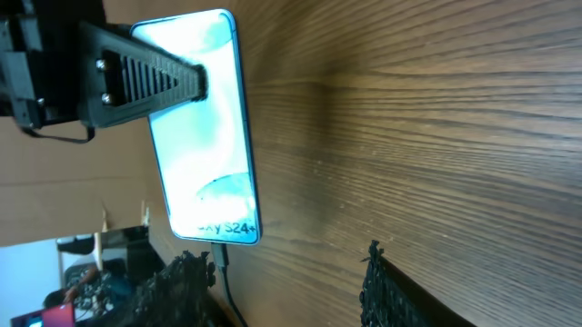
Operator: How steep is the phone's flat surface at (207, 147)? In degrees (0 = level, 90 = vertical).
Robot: 35 deg
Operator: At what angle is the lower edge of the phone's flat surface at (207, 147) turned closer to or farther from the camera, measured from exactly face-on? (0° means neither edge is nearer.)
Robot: farther from the camera by 17 deg
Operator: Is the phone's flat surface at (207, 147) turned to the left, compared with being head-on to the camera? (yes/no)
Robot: yes
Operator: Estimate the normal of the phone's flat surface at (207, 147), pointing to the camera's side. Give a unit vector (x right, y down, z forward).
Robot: (-0.29, 0.30, -0.91)
